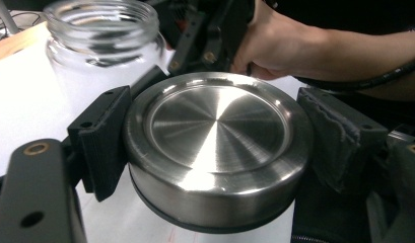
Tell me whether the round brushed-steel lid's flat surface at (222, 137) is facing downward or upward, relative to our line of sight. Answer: up
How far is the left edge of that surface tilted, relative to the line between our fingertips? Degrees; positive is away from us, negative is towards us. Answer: 0
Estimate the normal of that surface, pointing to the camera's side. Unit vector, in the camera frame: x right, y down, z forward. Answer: [0.03, -0.72, -0.69]
